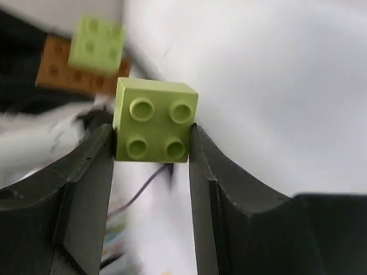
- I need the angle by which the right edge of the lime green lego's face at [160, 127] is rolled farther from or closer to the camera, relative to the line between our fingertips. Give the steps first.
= Normal (right, down, forward): [0.18, 0.35, -0.92]
Line between the fingertips: [1.00, 0.00, 0.05]
Result: 8° farther
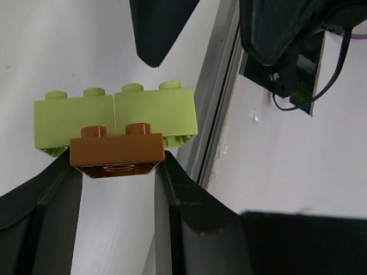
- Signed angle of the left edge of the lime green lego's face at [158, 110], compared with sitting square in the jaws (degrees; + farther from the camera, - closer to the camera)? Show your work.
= Normal (right, down, forward): [0.23, -0.21, -0.95]
Line between the fingertips: [0.99, 0.00, 0.16]
Result: -5
